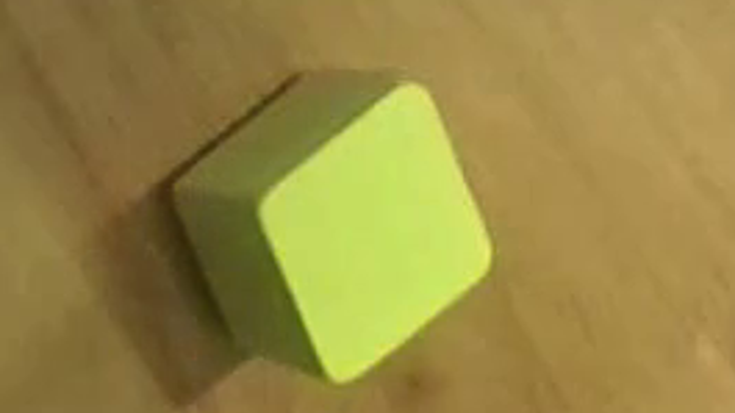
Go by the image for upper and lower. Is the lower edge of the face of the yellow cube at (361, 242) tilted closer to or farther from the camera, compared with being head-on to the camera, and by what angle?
Farther from the camera by 4 deg.
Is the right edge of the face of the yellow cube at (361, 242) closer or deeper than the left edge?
Deeper.
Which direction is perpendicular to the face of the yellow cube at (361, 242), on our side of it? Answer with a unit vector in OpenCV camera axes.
[0.37, 0.05, -0.93]
